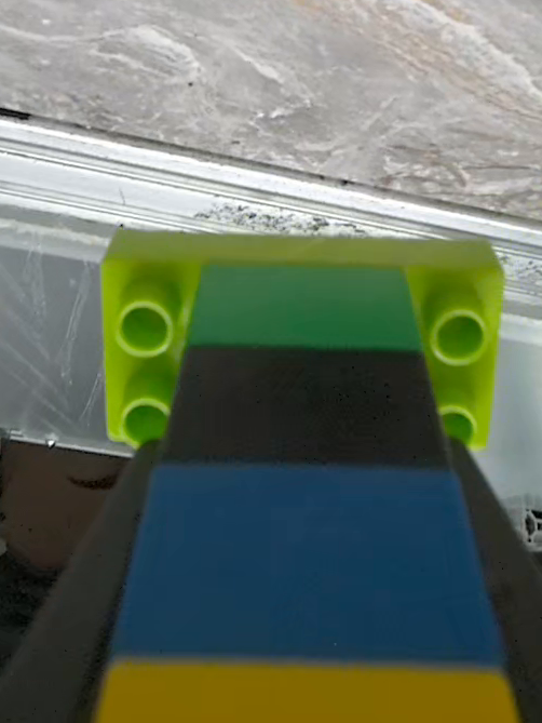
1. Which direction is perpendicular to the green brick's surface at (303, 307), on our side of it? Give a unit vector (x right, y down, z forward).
x=-0.02, y=-0.76, z=-0.65
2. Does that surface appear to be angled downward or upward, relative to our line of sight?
up
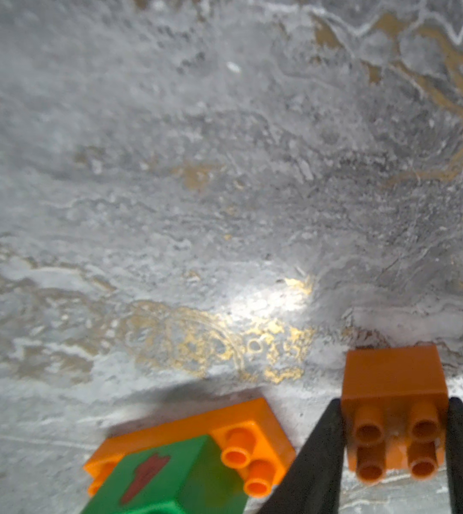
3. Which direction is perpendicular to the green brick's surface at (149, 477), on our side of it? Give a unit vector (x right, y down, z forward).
x=-0.41, y=-0.88, z=-0.25
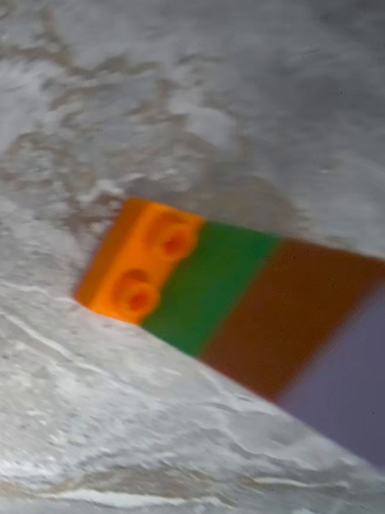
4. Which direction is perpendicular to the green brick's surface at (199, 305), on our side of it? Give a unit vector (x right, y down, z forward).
x=-0.52, y=-0.19, z=-0.83
